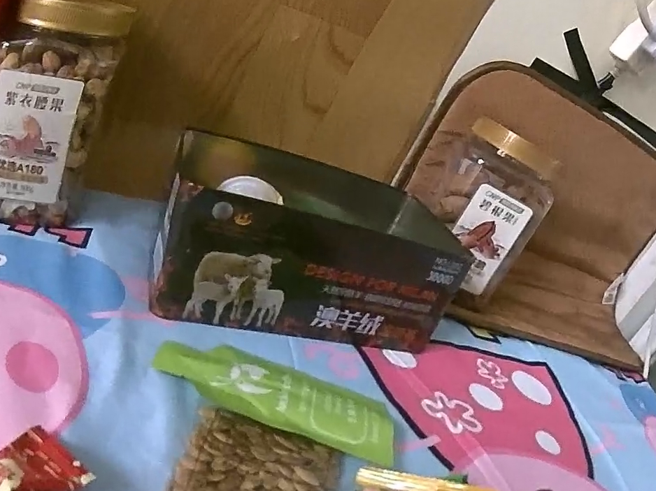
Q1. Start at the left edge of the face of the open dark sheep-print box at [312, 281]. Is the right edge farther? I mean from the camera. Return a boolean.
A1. True

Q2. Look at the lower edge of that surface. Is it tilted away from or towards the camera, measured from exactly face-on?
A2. Away.

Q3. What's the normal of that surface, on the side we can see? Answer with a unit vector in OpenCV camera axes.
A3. x=0.28, y=0.46, z=-0.85

